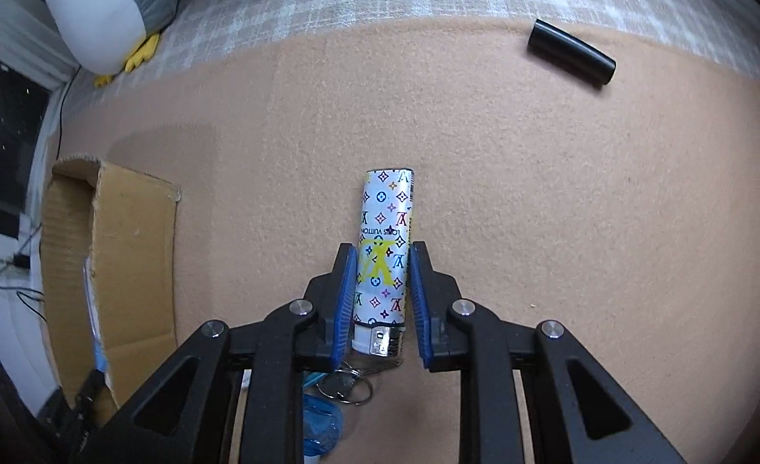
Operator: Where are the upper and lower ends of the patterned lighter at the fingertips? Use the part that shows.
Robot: (387, 167) and (378, 356)
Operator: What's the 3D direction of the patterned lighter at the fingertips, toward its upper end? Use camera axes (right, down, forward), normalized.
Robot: (0.05, -0.99, 0.13)
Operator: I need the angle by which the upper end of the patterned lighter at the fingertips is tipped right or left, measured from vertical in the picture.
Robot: 3° right.
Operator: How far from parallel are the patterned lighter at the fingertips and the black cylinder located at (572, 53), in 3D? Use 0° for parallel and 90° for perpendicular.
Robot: 61°.
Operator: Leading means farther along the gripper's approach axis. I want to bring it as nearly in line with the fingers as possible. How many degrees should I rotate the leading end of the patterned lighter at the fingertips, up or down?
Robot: Turn it 57° down.
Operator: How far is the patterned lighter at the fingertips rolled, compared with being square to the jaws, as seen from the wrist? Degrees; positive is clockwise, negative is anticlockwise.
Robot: 3
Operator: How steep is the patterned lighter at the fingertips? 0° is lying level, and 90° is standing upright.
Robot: 5°.
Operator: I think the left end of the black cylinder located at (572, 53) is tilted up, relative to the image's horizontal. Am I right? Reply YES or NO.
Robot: YES
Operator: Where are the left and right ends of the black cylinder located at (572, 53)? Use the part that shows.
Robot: (531, 31) and (611, 77)
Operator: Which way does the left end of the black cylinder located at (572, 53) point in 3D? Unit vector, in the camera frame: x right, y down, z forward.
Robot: (-0.84, -0.51, 0.17)
